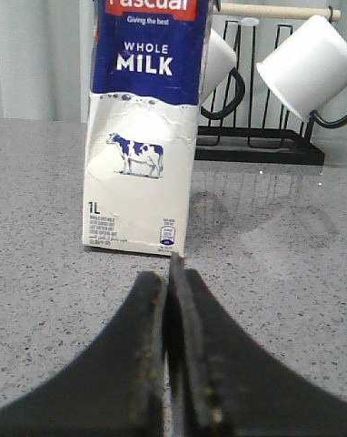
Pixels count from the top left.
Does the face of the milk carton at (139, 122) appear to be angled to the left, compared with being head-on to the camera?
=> yes
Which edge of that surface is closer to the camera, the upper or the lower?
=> upper
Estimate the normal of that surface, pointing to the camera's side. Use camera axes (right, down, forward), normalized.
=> (-0.13, 0.37, -0.92)
